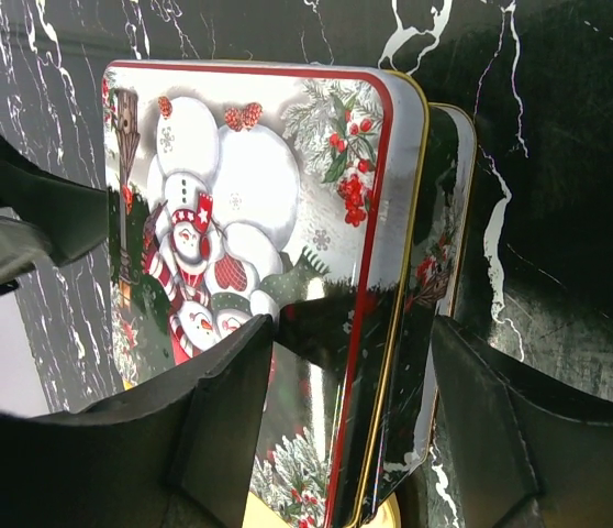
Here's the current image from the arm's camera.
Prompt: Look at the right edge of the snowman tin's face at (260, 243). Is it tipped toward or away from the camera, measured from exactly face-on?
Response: toward

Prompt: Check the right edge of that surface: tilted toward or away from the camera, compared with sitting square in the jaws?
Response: toward

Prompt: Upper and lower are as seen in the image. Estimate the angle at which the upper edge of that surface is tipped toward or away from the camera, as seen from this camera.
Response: 11 degrees toward

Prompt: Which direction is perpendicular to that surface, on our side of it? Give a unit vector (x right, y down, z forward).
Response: (-0.69, 0.15, -0.71)

